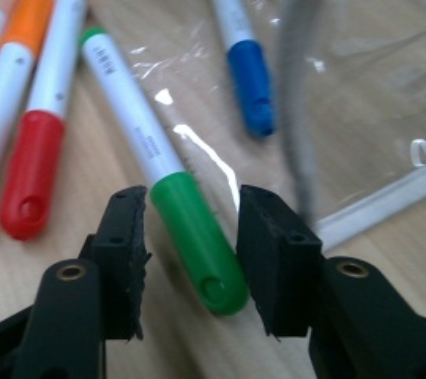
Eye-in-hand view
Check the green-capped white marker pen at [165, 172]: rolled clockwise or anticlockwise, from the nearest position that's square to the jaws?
anticlockwise
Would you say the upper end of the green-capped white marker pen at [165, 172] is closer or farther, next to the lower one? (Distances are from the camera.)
farther
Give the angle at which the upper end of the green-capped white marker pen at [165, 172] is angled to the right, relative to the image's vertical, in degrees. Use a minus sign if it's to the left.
-28
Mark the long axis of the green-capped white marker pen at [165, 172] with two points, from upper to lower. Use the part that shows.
[90, 29] and [237, 311]
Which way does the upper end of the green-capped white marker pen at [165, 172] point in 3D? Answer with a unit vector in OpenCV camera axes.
[-0.46, -0.80, 0.37]
